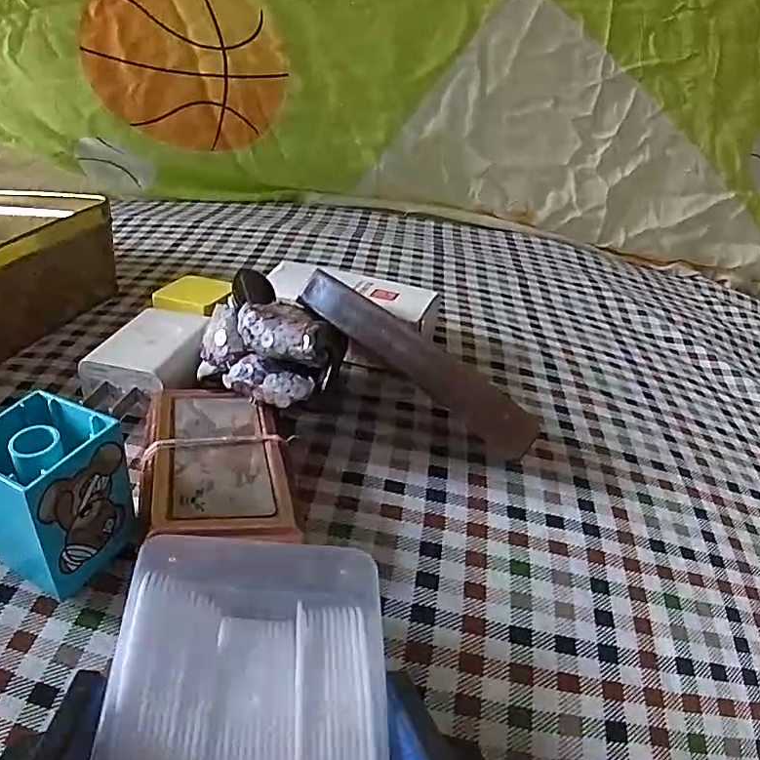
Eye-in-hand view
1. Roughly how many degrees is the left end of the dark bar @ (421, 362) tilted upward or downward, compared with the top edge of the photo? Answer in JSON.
{"direction": "up", "degrees": 36}
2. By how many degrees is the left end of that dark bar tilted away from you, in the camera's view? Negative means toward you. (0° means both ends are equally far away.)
14
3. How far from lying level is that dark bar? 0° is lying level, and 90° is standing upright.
15 deg
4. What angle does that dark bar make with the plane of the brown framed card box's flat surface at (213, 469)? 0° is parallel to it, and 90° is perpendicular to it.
15 deg
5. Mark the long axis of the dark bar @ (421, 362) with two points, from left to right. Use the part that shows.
(306, 282) and (530, 448)
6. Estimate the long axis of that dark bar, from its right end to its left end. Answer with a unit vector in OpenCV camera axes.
[-0.77, -0.58, 0.26]
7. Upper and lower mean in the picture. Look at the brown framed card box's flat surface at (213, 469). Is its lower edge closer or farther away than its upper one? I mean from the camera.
closer
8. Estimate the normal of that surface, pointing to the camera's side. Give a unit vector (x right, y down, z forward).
[0.16, -0.87, -0.47]
